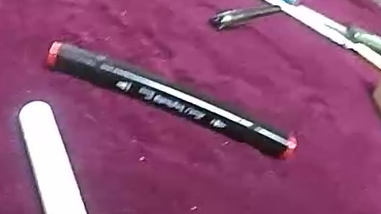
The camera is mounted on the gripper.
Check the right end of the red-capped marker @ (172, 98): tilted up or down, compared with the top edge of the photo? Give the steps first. Ends: right (292, 154); left (48, 52)
Result: down
